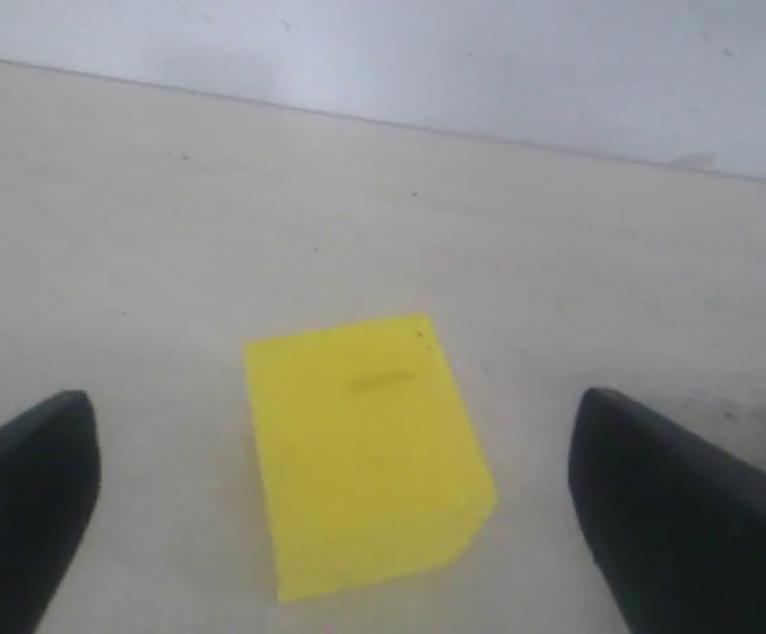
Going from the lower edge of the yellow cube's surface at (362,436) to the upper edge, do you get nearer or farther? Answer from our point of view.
Farther.

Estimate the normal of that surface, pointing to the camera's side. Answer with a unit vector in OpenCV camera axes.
x=0.13, y=-0.57, z=-0.81

